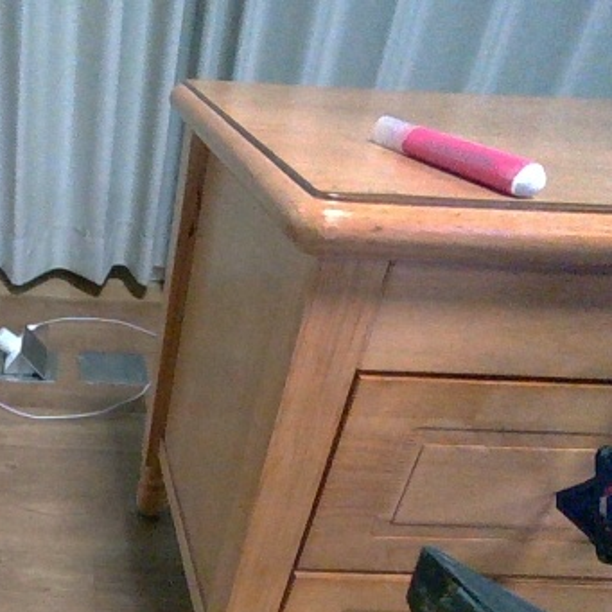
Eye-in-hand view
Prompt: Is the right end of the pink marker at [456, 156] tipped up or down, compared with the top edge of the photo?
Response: down

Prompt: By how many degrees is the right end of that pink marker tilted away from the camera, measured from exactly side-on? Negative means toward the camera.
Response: -53

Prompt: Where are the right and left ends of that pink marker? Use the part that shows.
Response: [543, 187] and [375, 127]

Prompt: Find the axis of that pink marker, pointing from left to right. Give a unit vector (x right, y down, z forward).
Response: [0.42, 0.40, -0.81]

